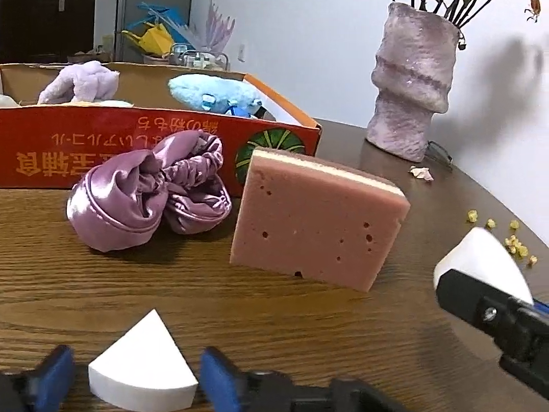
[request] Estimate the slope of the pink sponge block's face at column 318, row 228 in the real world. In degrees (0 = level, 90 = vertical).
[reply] 88°.
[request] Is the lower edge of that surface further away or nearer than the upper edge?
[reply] Further away.
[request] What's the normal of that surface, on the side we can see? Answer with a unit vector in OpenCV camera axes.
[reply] (0.06, 0.45, -0.89)
